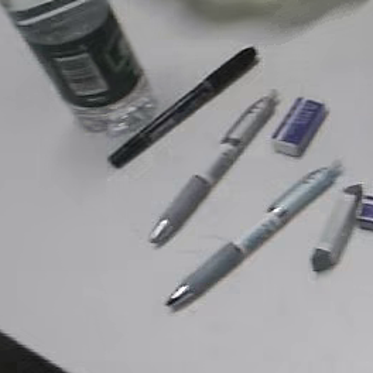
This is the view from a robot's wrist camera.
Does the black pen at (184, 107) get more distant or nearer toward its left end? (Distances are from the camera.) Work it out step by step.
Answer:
Ends: left (112, 164); right (256, 51)
Axis, right to left (right, down, forward): (-0.72, 0.64, -0.26)
Result: Nearer
